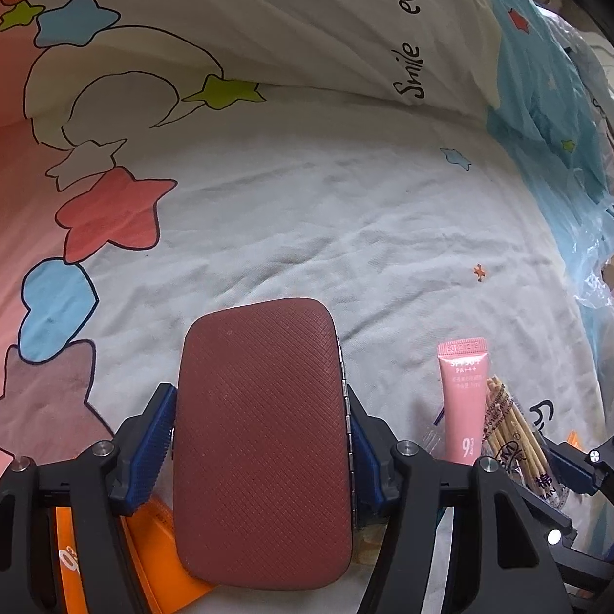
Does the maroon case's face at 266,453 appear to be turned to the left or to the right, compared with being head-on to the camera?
Left

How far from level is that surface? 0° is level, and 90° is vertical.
19 degrees

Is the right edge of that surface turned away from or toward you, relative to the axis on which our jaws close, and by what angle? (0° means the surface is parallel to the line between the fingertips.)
17 degrees toward

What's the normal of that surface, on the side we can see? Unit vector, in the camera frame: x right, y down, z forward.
[-0.12, -0.47, -0.87]

